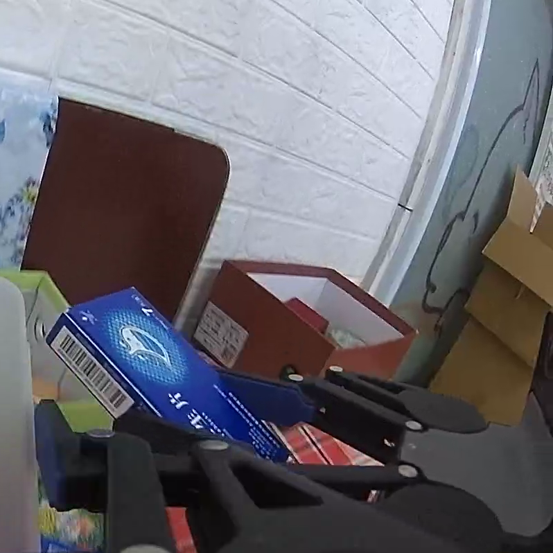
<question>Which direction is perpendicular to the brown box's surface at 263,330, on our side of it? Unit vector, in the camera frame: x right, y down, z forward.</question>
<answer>[-0.56, -0.03, -0.83]</answer>
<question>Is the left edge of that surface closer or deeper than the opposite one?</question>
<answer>Deeper</answer>
